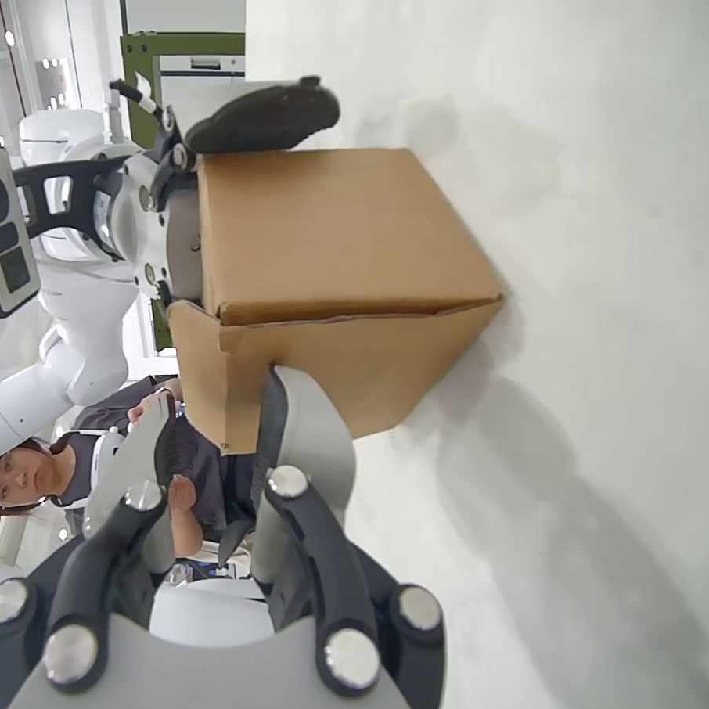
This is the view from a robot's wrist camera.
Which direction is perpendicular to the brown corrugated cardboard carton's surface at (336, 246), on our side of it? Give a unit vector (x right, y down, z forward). (0.25, -0.56, -0.79)
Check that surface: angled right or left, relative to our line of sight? right
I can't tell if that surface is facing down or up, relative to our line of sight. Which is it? up
